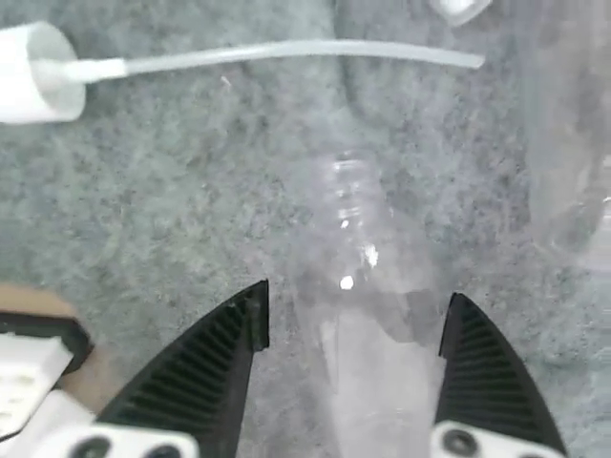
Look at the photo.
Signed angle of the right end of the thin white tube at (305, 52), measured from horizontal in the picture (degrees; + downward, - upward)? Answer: -2
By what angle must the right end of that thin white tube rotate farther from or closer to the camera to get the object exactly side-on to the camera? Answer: Turn it 3 deg closer to the camera.
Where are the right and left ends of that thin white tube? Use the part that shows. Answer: (485, 47) and (124, 57)
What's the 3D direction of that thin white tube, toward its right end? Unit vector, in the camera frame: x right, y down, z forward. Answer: x=1.00, y=-0.05, z=0.03
